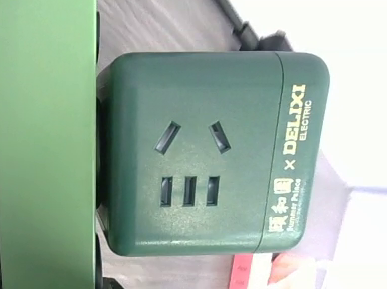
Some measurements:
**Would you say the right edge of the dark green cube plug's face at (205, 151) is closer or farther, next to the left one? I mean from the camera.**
Farther

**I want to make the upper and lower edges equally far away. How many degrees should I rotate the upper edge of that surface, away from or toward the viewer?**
Turn it away from the viewer by 5°

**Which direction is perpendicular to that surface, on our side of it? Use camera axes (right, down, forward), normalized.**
(0.27, 0.07, -0.96)

